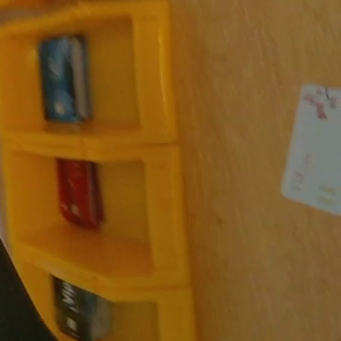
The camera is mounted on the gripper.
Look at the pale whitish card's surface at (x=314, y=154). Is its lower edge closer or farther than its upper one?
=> Farther.
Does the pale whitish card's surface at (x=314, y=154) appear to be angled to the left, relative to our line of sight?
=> Yes.
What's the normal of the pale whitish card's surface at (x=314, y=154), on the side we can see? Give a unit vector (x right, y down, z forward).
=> [-0.55, 0.22, -0.81]
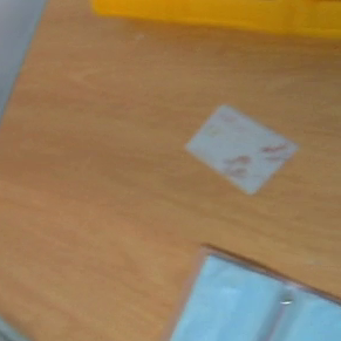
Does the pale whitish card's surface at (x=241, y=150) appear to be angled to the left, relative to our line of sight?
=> Yes.
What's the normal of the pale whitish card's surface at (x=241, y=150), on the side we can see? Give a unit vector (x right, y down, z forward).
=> [-0.47, -0.30, -0.83]
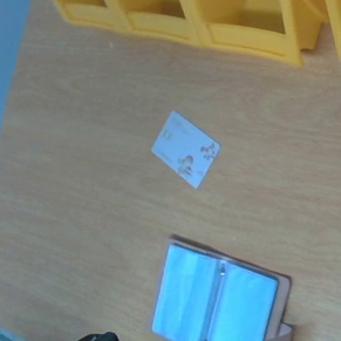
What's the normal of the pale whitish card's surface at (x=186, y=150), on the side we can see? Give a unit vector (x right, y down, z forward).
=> [-0.70, -0.16, -0.70]
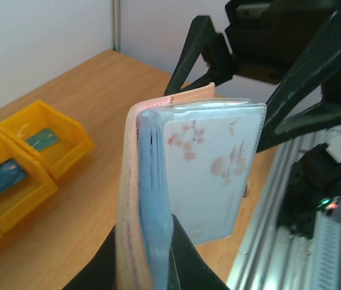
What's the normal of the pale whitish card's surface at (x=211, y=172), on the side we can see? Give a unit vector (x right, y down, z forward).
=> [0.41, 0.43, -0.80]
